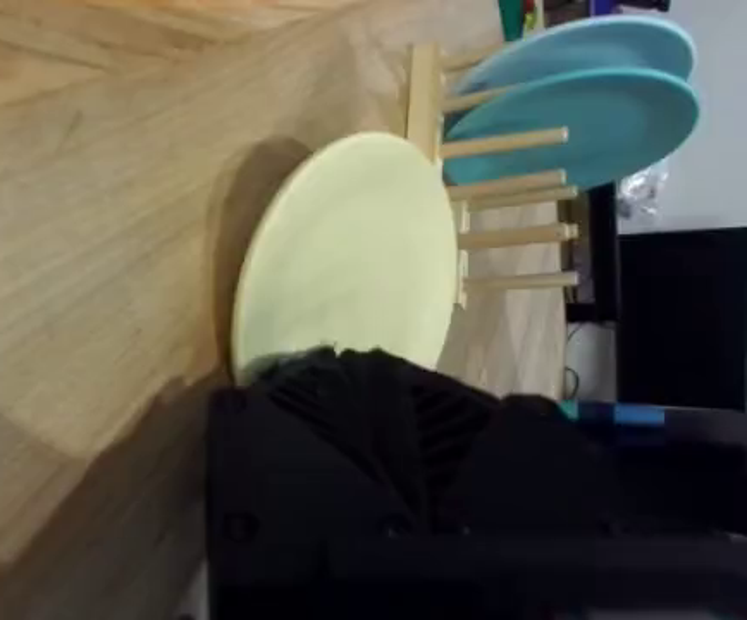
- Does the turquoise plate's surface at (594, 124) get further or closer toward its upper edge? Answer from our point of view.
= closer
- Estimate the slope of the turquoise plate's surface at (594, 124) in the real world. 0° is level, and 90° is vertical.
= 86 degrees
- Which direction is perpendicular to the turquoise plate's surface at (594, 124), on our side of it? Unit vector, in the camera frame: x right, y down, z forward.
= x=-0.03, y=0.93, z=-0.36
